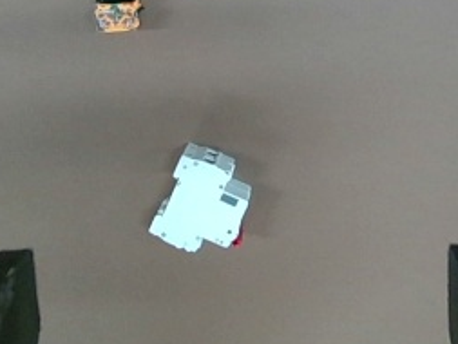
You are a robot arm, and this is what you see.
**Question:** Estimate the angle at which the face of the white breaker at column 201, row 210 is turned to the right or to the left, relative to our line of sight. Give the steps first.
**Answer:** Normal (right, down, forward): (-0.09, 0.31, -0.95)
Result: 8 degrees left

